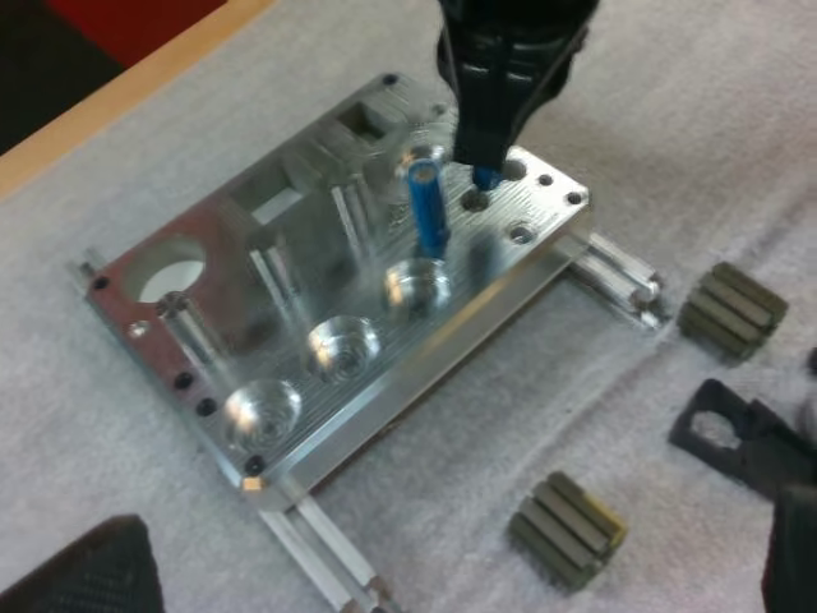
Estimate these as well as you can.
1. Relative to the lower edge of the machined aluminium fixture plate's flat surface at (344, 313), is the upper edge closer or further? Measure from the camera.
Further
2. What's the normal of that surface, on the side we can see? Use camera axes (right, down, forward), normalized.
[-0.17, -0.54, -0.82]
